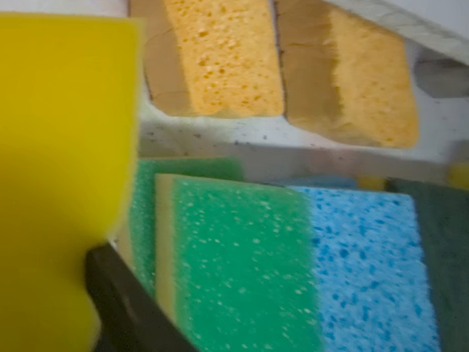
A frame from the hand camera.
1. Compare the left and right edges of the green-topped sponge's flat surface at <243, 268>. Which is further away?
Right
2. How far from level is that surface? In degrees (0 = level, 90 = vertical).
0 degrees
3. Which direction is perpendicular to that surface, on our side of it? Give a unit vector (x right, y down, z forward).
x=0.67, y=0.07, z=-0.74
